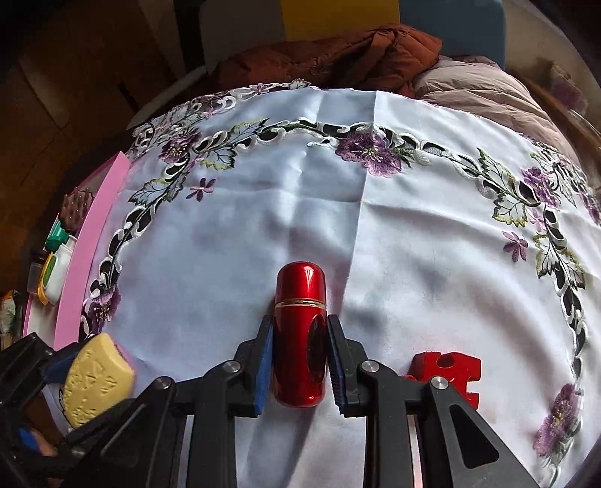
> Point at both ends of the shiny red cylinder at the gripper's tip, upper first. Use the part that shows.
[300, 261] and [300, 407]
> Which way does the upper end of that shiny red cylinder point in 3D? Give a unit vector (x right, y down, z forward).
x=0.00, y=-0.90, z=0.44
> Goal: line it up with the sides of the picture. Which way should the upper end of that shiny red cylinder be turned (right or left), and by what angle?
0°
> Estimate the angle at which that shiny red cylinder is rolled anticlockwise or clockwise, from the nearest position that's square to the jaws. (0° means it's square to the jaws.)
0°
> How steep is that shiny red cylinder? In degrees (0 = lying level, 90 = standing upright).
4°
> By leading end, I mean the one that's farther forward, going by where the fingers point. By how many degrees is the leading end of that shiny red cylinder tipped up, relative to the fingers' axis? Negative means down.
53
